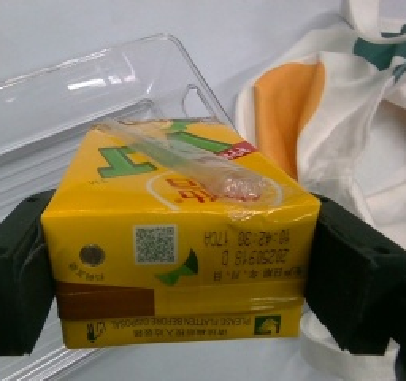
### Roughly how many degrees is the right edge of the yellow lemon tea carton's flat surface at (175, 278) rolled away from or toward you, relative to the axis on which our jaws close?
1 degree toward me

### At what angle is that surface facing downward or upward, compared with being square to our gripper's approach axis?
3 degrees downward

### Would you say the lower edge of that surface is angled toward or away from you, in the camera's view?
away from me

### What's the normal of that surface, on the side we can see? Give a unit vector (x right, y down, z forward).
(0.15, 0.34, -0.93)

